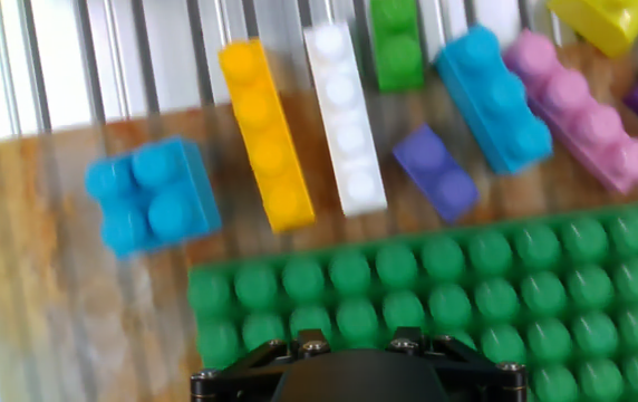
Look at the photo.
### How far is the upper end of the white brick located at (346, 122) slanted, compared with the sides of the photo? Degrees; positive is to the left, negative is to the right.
13

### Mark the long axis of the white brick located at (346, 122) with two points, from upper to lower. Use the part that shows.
(324, 25) and (366, 212)

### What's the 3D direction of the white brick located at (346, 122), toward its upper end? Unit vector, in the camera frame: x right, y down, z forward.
x=-0.22, y=-0.97, z=0.01

